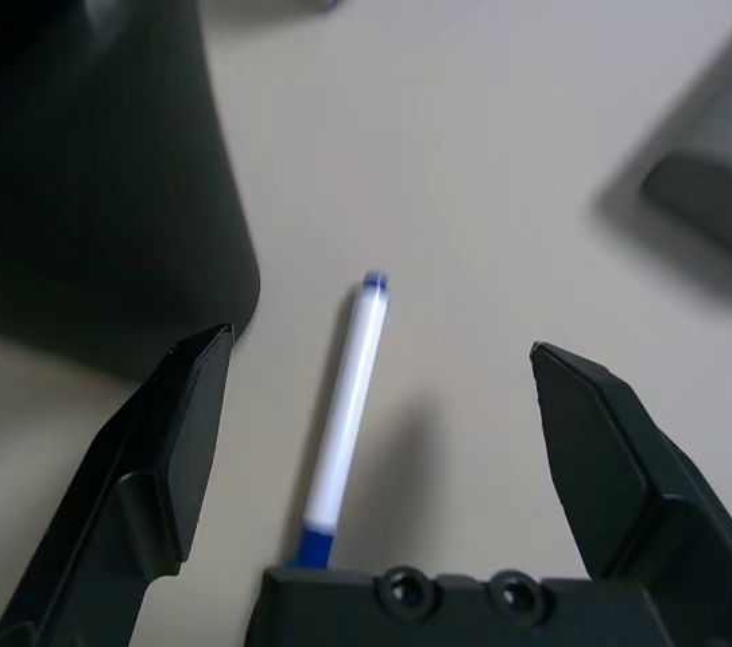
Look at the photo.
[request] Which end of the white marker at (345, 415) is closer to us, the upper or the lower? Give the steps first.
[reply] Ends: upper (378, 272); lower (309, 569)
Axis, lower to upper (right, down, forward): x=0.22, y=-0.93, z=0.31
Result: Lower
